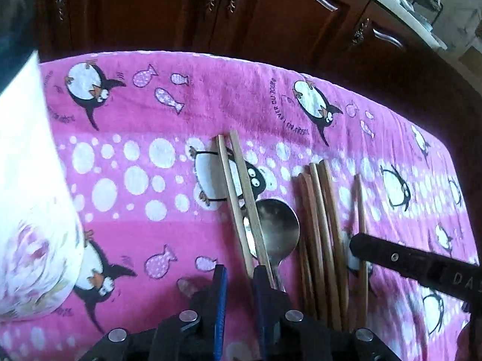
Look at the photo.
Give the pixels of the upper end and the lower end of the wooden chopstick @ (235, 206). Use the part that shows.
(218, 134) and (251, 277)
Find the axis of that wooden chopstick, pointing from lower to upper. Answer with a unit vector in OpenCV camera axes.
x=-0.21, y=-0.82, z=0.53
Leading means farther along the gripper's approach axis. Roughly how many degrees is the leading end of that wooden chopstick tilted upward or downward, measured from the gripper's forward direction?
51° upward
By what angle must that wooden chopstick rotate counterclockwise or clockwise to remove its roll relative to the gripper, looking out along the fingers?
Turn it 15° clockwise
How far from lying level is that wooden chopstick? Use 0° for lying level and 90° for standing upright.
0°
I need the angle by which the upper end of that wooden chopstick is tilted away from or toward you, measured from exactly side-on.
30° away from me
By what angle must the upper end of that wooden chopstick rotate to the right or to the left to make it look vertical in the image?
Turn it 13° to the right
